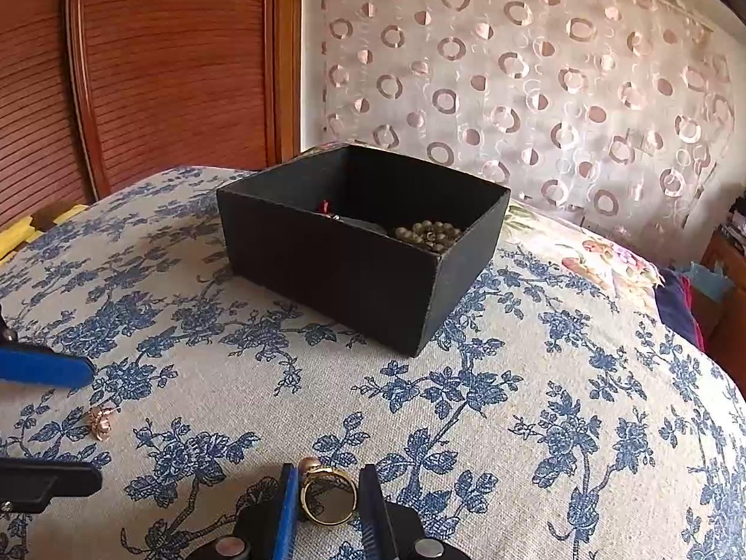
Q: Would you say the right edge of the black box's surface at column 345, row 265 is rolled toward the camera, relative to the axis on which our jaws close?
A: yes
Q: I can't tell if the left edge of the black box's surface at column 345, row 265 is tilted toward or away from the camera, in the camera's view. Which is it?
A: away from the camera
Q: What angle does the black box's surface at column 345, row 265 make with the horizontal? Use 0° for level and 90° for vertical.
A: 89°
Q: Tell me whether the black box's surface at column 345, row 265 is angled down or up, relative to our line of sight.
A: down
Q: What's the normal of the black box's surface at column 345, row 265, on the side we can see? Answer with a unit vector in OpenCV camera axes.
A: [-0.52, 0.44, -0.73]
